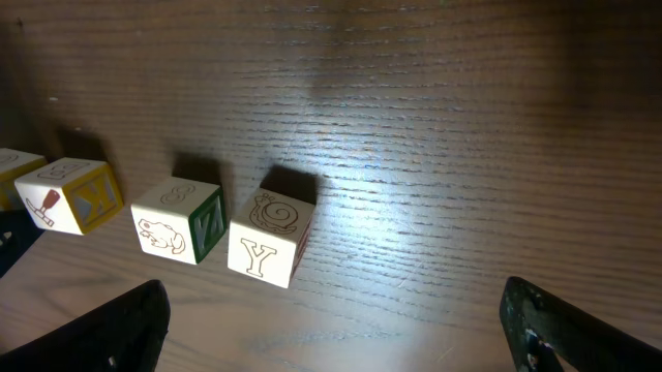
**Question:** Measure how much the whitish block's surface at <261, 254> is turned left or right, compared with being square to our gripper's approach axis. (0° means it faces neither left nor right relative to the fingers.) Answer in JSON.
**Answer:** {"direction": "left", "degrees": 13}

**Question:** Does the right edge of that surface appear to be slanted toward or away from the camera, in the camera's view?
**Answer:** Toward.

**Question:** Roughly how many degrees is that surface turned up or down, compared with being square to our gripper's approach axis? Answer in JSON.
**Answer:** {"direction": "down", "degrees": 4}

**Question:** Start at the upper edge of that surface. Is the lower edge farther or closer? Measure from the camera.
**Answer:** Farther.

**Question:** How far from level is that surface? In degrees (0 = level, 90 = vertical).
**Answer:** 1 degree.

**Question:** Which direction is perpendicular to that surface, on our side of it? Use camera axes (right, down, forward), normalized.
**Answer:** (-0.23, 0.47, -0.85)

